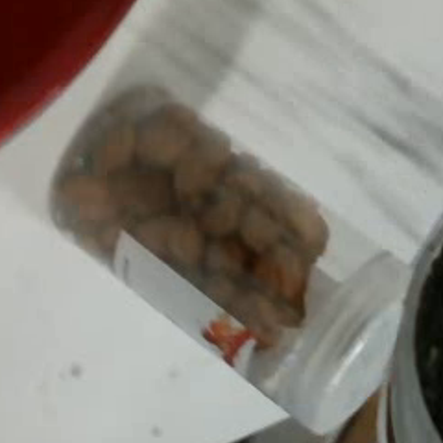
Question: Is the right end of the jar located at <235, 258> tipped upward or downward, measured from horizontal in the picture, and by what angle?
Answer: 39 degrees down

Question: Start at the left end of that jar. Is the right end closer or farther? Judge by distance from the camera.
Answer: Closer

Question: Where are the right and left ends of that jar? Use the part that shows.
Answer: <384, 379> and <77, 130>

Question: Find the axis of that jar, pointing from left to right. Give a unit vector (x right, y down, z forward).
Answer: [0.72, 0.58, -0.37]

